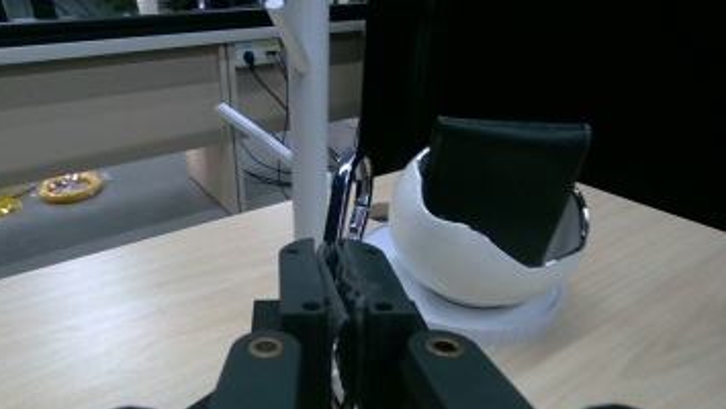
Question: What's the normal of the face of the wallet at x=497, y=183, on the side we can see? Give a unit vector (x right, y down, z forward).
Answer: (-0.04, 0.35, -0.94)

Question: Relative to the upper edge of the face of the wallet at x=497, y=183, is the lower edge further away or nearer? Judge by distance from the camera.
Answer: further away

